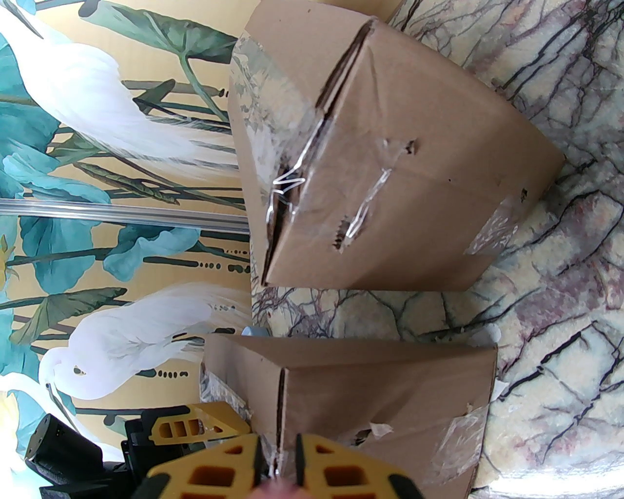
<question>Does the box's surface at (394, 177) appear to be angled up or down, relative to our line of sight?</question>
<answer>Down</answer>
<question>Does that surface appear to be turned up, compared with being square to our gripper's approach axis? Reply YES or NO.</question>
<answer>NO</answer>
